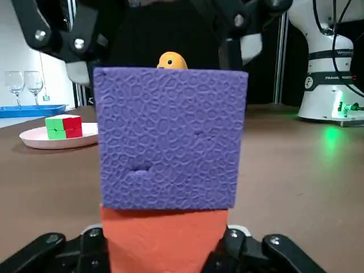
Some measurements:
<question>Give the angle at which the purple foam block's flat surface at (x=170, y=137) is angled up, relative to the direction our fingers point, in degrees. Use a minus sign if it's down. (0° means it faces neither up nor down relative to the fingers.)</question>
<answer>-6</answer>
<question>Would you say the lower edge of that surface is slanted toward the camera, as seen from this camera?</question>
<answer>nope</answer>
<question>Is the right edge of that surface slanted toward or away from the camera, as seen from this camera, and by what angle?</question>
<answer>away from the camera by 1 degree</answer>
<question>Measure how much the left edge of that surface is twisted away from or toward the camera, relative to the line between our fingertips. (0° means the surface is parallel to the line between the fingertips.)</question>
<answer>toward the camera by 5 degrees</answer>
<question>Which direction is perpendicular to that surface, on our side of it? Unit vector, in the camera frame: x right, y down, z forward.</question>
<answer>[0.07, 0.22, -0.97]</answer>
